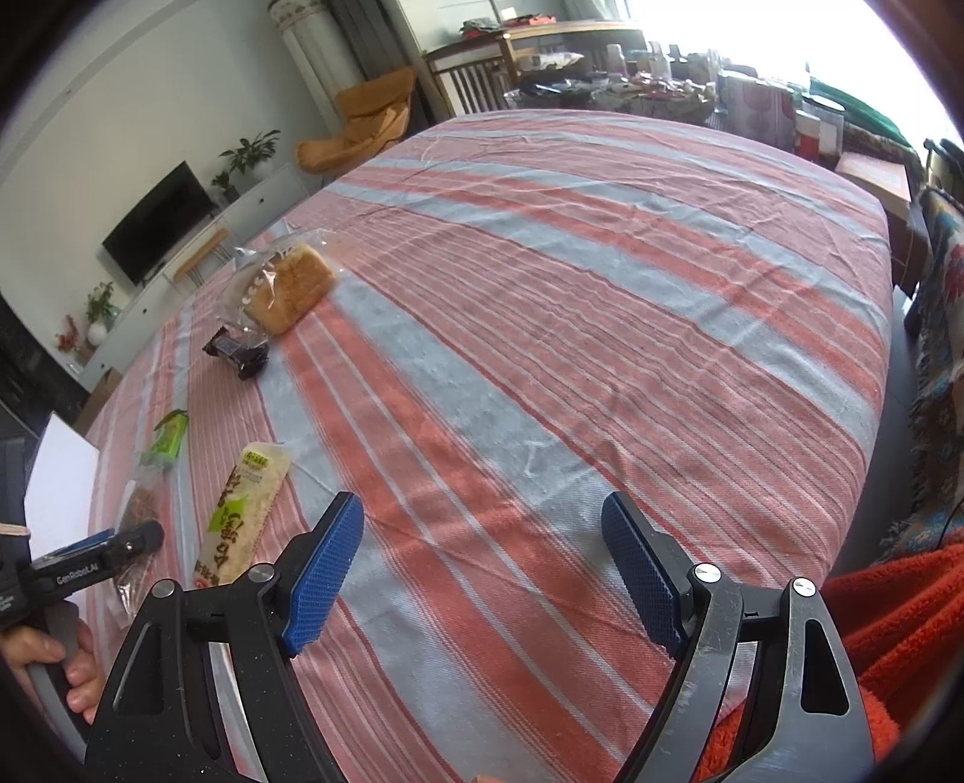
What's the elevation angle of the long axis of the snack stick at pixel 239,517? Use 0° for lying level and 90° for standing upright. 6 degrees
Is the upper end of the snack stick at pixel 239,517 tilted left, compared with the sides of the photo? nope
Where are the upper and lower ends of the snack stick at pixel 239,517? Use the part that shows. 276,442 and 208,593
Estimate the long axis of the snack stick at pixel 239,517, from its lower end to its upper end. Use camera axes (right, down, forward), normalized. x=0.22, y=-0.76, z=0.62
